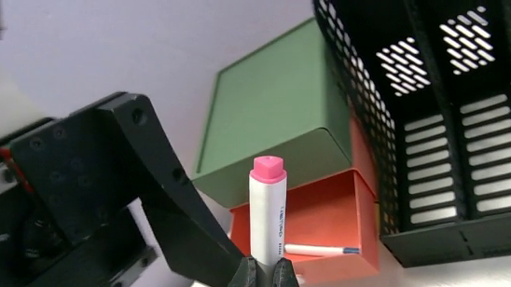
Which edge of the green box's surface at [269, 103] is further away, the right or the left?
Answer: the left edge
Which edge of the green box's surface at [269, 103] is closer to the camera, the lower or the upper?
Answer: the lower edge
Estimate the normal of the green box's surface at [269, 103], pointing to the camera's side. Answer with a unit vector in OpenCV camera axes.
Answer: [-0.60, -0.58, -0.54]
